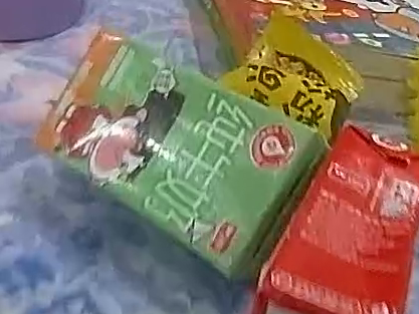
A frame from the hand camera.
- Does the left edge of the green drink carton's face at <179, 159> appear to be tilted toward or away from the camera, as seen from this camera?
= Away
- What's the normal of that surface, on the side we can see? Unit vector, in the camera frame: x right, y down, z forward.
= [-0.33, -0.28, -0.90]
